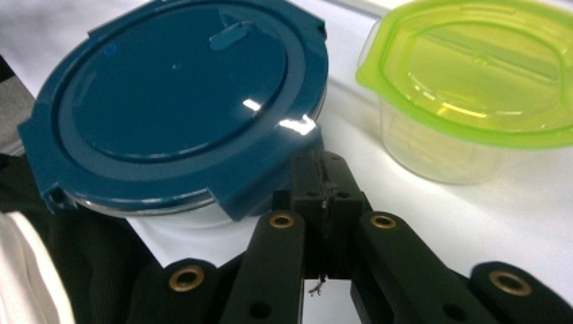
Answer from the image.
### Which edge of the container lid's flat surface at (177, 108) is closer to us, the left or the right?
right

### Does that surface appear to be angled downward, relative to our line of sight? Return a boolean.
false

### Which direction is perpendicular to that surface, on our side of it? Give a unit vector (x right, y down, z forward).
x=-0.11, y=-0.51, z=-0.85

